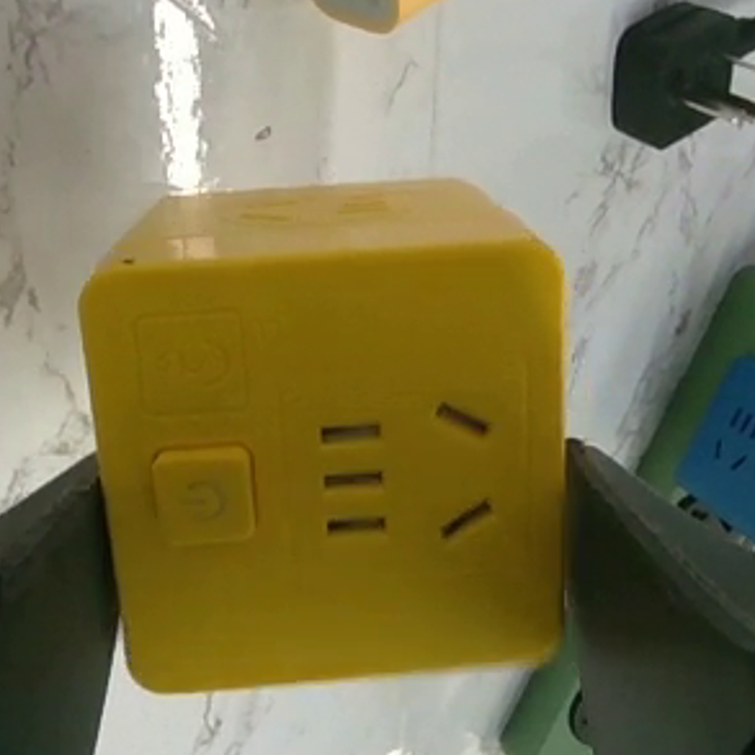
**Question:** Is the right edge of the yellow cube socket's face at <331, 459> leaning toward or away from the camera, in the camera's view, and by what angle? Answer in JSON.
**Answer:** {"direction": "away", "degrees": 4}

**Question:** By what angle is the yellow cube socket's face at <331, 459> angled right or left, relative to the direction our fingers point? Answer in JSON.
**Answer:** {"direction": "right", "degrees": 6}

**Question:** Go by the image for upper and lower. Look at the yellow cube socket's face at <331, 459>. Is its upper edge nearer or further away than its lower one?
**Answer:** Nearer.

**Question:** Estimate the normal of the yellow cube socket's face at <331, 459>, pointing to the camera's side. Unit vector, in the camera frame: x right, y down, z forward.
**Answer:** x=0.11, y=0.32, z=-0.94

